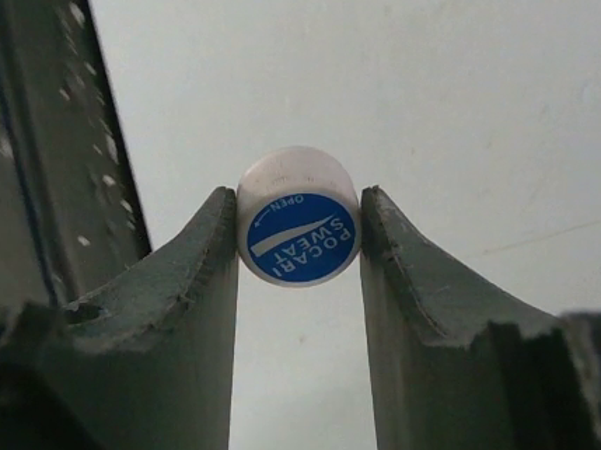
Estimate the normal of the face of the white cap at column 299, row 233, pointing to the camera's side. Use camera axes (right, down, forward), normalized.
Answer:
x=0.07, y=0.54, z=-0.84
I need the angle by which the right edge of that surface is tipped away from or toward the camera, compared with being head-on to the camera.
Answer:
4° away
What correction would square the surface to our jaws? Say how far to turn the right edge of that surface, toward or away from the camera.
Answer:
turn it 4° toward the camera
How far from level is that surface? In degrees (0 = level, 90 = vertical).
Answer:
24°
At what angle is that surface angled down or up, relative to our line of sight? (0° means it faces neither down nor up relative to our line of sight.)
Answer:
34° down
